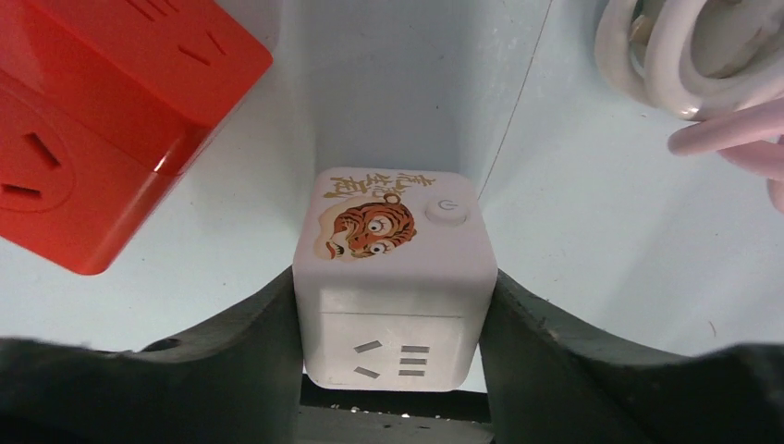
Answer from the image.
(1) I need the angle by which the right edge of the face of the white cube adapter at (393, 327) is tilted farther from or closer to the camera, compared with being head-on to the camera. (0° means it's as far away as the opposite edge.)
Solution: farther by 1°
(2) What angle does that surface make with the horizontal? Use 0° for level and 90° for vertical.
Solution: 2°
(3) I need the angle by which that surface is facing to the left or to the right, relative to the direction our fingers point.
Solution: right by 1°
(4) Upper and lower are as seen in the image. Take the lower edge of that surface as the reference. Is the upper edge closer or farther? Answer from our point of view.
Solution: closer
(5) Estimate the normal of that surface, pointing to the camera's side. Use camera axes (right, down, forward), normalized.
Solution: x=0.01, y=0.55, z=-0.84
